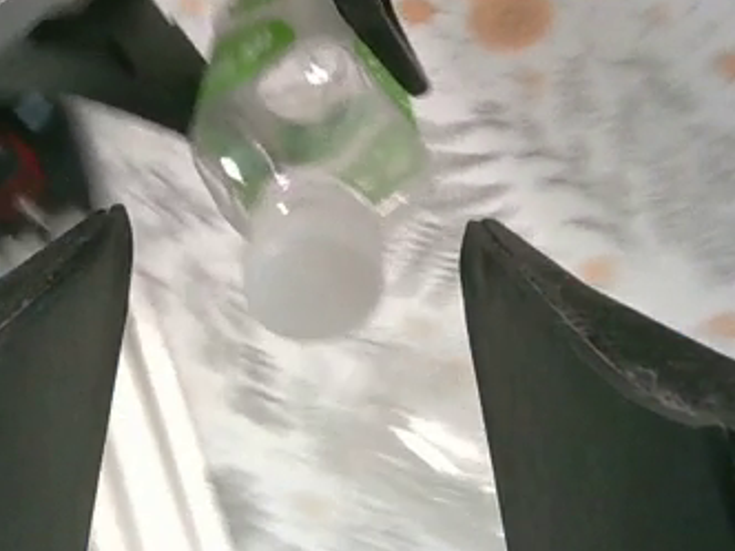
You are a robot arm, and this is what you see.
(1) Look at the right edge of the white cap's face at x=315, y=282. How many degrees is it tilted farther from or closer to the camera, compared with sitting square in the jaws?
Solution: Farther by 1°.
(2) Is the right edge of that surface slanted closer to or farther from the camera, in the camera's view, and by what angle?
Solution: Farther by 1°.
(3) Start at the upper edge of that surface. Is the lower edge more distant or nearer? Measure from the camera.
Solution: More distant.
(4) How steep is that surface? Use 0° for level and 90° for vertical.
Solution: 42°.
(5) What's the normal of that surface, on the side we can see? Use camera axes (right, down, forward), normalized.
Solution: [0.07, 0.40, -0.91]
